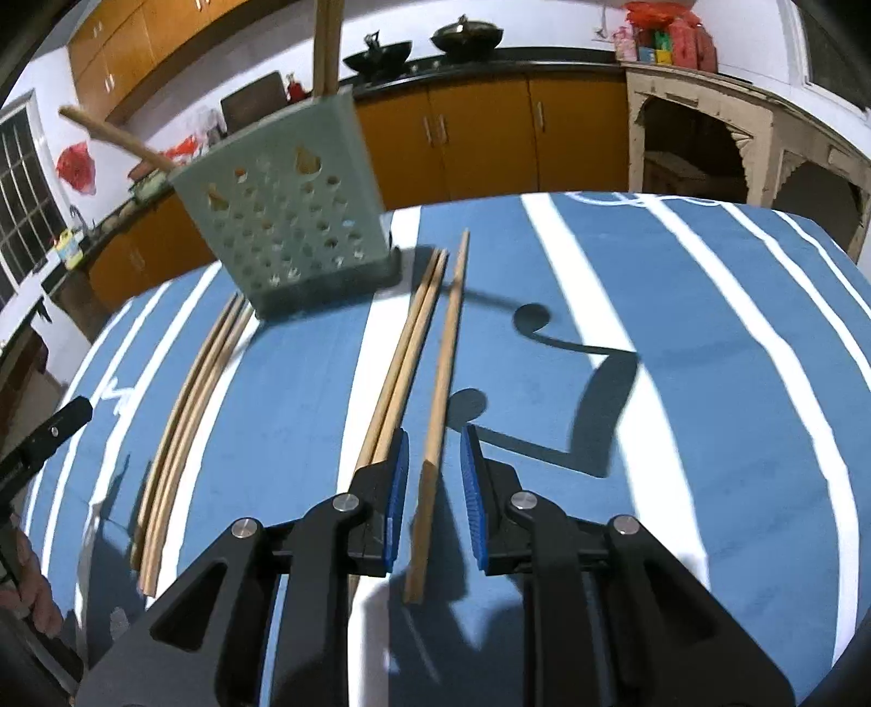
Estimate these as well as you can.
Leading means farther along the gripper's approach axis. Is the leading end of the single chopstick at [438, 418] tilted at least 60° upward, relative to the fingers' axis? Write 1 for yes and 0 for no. 0
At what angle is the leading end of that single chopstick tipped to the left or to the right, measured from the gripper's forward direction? Right by 9°
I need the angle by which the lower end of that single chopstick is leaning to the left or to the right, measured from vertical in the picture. Left by 8°
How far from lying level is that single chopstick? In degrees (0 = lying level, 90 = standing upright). 0°
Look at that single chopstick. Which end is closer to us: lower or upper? Lower
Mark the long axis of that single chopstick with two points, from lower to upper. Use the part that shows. [409, 604] and [464, 230]
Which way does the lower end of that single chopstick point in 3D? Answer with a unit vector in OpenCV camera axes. x=-0.13, y=0.76, z=-0.64
